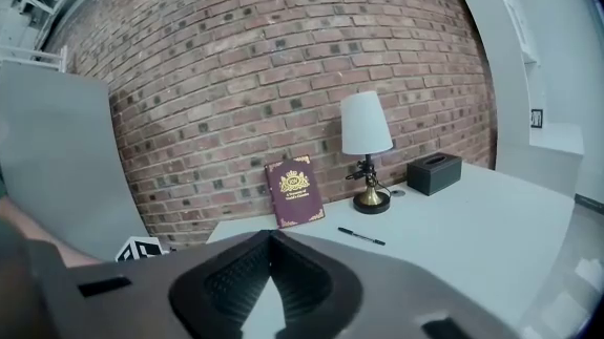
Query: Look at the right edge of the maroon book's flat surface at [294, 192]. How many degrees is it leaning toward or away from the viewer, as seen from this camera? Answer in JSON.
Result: {"direction": "away", "degrees": 5}
